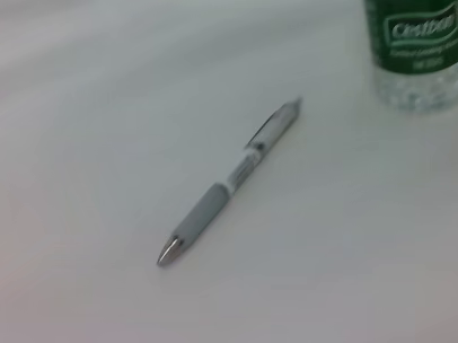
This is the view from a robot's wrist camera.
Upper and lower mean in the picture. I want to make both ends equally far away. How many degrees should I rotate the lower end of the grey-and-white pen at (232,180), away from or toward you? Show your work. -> Ends: lower (160,267); upper (300,98)
Axis, upper to lower (right, down, forward): (-0.52, 0.61, -0.60)
Result: turn it away from me by 37°
